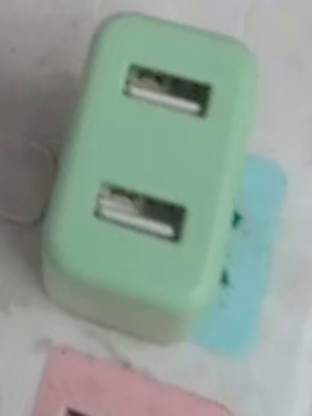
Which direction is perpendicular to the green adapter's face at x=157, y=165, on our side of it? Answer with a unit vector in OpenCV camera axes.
(0.07, -0.19, -0.98)
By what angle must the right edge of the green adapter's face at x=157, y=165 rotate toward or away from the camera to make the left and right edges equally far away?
turn it toward the camera by 4°
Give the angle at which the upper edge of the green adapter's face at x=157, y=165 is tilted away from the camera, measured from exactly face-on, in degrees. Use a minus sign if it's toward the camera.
13
